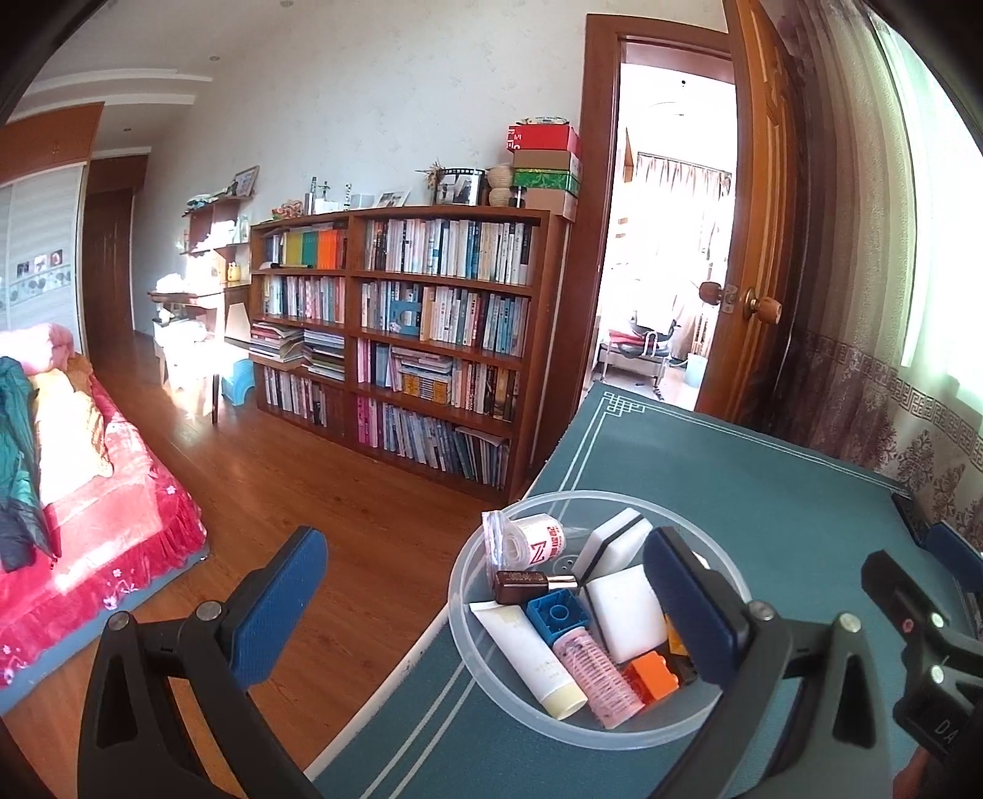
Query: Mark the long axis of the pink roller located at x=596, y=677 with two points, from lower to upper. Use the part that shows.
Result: x=628, y=719 and x=566, y=633
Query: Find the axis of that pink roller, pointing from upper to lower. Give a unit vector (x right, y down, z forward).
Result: [0.42, 0.43, -0.80]
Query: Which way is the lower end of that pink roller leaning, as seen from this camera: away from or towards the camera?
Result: Towards
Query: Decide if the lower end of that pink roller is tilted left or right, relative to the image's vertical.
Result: Right
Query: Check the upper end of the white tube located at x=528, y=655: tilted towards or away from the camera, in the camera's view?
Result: Away
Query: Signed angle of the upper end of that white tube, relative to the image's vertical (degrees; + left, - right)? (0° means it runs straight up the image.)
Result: 35
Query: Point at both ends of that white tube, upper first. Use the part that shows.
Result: x=487, y=593 and x=572, y=714
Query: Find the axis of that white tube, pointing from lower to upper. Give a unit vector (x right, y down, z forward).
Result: [-0.44, -0.31, 0.84]
